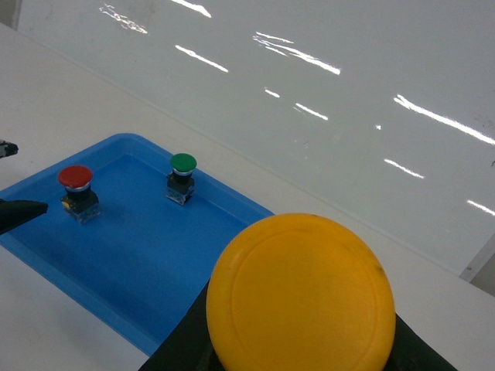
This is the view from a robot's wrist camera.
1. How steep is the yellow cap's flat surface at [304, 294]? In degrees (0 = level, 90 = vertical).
29°
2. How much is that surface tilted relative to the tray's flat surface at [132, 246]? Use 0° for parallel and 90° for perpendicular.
29°
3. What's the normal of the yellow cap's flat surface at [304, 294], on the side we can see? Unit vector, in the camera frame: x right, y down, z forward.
x=-0.02, y=-0.40, z=-0.92
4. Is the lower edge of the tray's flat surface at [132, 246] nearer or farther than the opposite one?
nearer
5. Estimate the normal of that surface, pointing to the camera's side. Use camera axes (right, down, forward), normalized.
x=0.25, y=-0.72, z=-0.64
